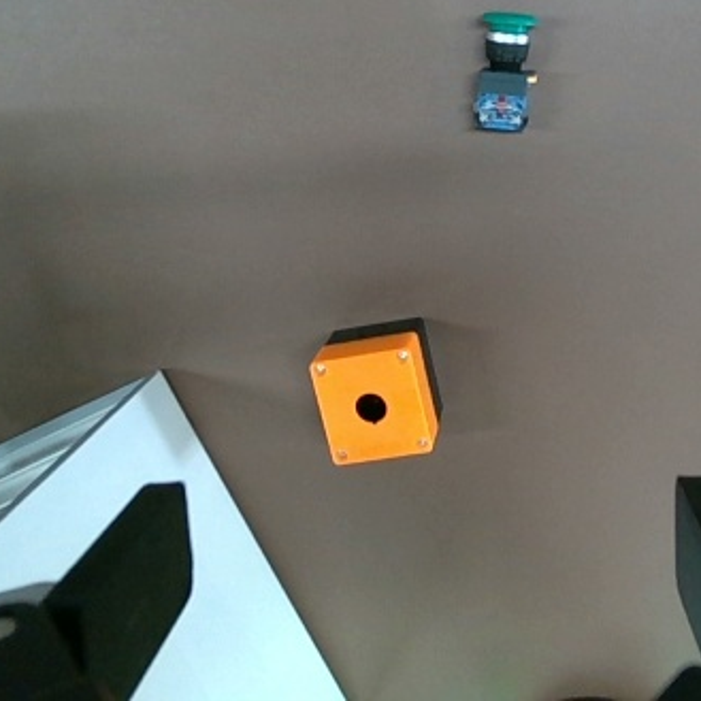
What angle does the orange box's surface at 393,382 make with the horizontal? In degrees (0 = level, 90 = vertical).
0°
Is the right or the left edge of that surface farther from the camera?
the left edge
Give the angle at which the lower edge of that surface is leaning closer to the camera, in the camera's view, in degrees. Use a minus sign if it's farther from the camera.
-24
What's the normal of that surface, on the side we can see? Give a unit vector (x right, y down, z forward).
[-0.23, 0.37, -0.90]
